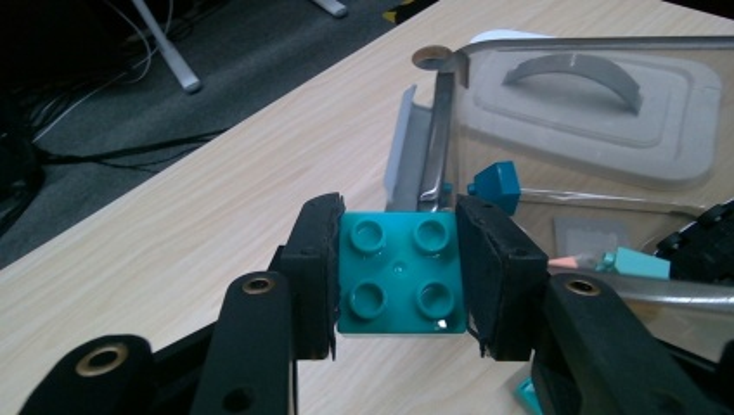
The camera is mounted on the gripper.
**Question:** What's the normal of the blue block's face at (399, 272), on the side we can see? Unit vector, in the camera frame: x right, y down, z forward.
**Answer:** [0.04, -0.41, -0.91]

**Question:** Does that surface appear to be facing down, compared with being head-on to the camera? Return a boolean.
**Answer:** false

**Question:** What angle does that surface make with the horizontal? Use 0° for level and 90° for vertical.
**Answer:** 16 degrees

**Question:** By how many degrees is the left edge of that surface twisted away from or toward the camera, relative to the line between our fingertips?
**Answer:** toward the camera by 2 degrees

